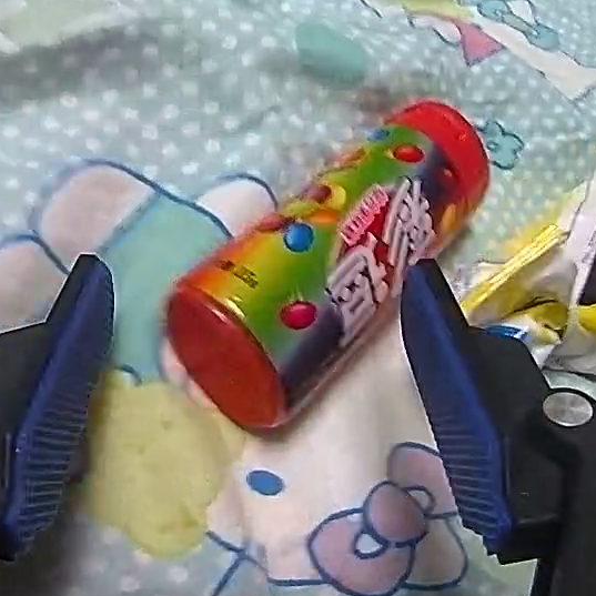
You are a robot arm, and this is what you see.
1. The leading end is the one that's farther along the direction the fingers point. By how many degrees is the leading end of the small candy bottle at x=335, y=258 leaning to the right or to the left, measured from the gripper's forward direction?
to the right by 40 deg
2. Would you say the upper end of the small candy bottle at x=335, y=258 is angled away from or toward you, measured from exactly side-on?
away from me
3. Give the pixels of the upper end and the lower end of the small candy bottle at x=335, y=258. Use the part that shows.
x=467, y=118 and x=198, y=392
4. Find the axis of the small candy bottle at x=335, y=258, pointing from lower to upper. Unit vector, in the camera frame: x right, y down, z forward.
(0.59, -0.59, 0.55)
